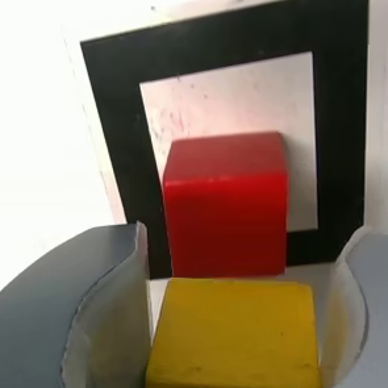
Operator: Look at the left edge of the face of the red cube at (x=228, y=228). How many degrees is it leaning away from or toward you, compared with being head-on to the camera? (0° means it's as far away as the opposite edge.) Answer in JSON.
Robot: {"direction": "away", "degrees": 1}
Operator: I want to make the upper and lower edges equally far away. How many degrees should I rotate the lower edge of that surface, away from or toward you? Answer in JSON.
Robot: {"turn": "toward", "degrees": 29}
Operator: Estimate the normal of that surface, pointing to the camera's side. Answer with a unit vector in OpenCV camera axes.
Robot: [-0.07, 0.42, -0.90]
